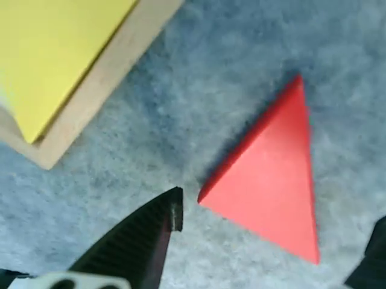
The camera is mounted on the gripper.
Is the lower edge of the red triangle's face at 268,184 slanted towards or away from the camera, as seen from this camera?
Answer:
away from the camera
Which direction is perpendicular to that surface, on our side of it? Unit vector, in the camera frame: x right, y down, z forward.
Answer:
(-0.17, 0.58, -0.80)
